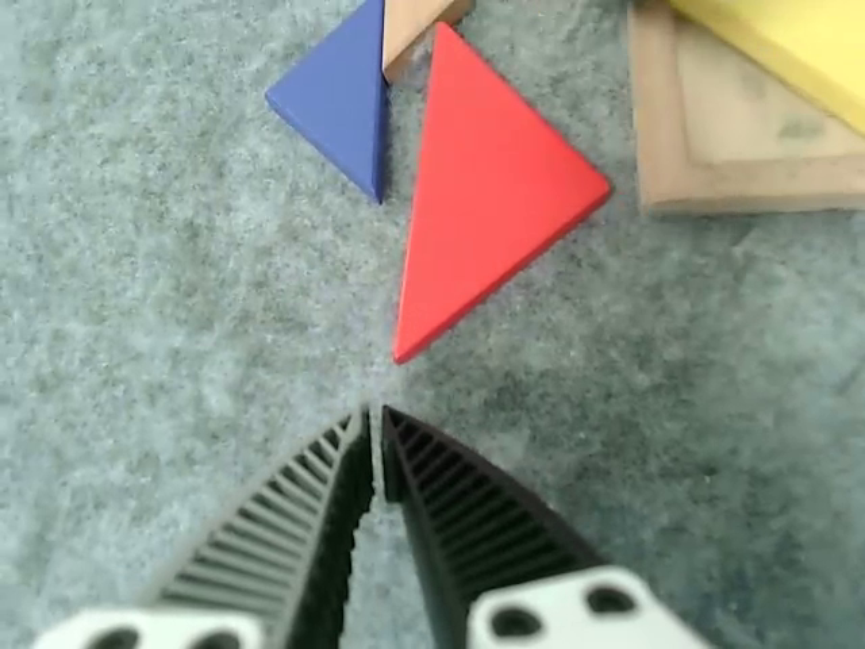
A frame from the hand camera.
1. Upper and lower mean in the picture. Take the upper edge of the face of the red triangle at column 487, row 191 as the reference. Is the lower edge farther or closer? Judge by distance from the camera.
closer
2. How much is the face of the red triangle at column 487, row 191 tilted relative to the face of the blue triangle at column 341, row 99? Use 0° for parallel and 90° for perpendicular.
2°
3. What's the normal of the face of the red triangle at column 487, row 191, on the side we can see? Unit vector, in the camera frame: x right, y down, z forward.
(-0.14, -0.22, -0.97)
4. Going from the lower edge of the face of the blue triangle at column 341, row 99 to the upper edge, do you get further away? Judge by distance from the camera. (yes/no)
yes
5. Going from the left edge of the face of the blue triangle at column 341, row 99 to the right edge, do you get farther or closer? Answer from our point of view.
closer
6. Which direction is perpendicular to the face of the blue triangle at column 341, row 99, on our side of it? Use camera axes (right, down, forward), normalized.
(-0.15, -0.26, -0.96)
